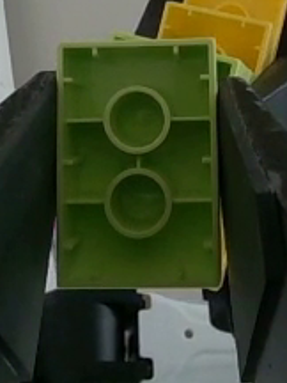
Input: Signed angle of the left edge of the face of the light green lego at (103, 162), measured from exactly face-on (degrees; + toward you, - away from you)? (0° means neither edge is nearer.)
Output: -9
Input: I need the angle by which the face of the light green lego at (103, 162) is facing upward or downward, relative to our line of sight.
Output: up by 6°
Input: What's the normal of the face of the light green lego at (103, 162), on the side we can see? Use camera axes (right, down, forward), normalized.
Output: (-0.09, -0.05, -0.99)
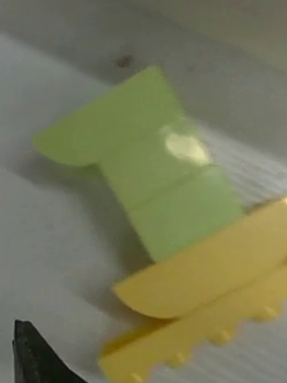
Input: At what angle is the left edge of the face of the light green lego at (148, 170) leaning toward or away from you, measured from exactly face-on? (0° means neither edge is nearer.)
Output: toward by 3°
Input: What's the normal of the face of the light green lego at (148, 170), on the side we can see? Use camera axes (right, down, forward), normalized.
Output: (0.05, -0.12, -0.99)
